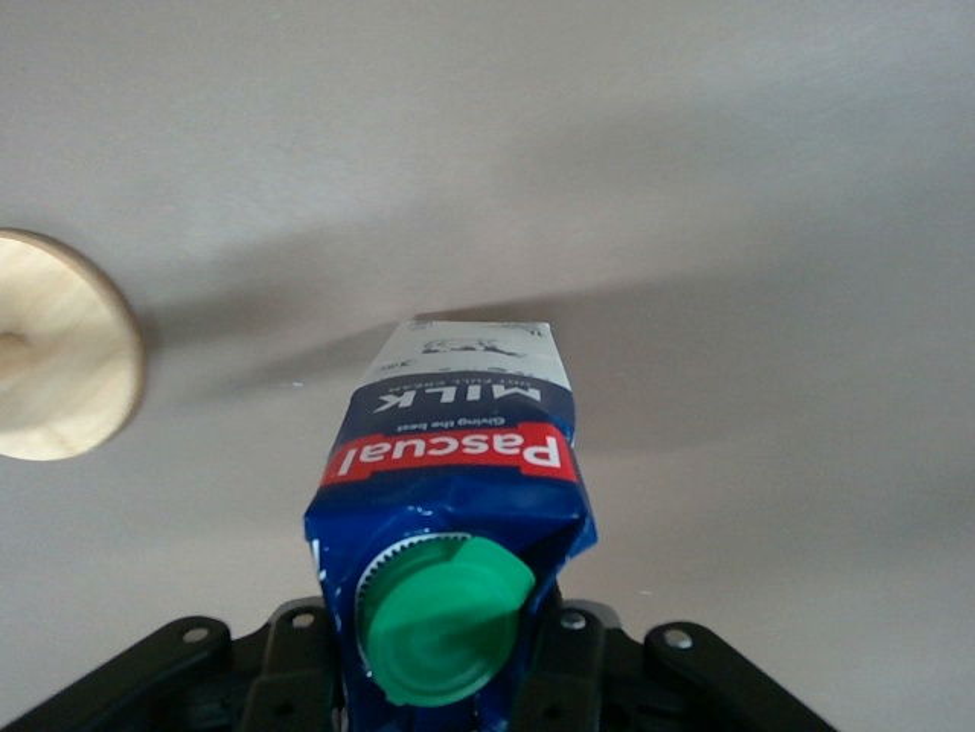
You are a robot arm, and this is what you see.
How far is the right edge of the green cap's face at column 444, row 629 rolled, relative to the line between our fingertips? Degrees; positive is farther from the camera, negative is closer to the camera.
7

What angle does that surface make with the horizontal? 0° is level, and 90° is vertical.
15°

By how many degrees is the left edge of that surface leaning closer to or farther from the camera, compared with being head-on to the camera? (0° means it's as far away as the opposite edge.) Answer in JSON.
{"direction": "closer", "degrees": 3}

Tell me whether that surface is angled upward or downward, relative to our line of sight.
down

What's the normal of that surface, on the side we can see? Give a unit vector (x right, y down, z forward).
x=0.10, y=0.07, z=-0.99

